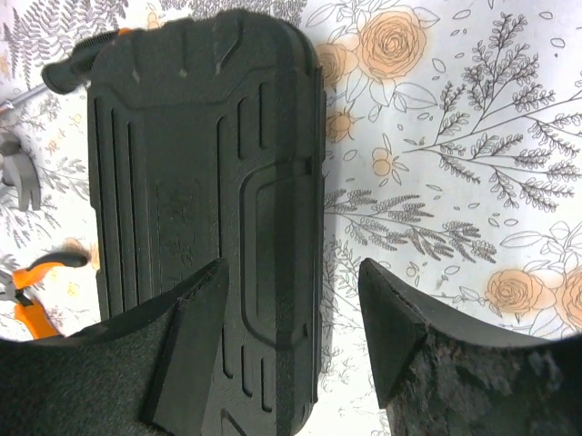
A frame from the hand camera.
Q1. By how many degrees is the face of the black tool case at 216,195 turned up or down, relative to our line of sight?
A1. 3° down

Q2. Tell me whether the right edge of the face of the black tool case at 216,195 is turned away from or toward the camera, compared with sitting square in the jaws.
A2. toward the camera

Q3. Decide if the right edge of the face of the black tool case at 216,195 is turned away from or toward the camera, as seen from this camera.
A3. toward the camera

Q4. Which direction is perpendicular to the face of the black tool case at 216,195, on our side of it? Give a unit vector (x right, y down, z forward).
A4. x=-0.36, y=0.10, z=-0.93

